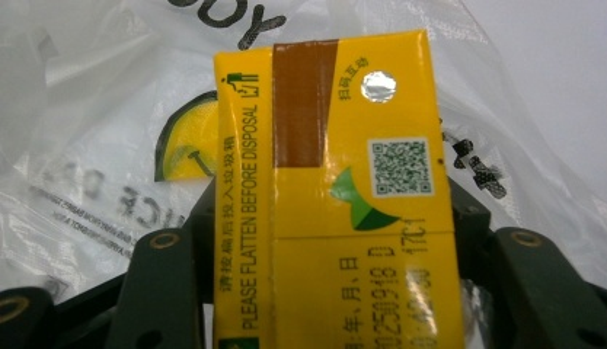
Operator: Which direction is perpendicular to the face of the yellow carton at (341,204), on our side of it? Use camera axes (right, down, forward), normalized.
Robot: [-0.10, -0.16, -0.98]
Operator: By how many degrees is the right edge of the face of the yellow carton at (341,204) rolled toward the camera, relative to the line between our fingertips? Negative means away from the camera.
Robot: 6
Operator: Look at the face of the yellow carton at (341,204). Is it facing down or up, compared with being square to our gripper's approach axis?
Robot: Up
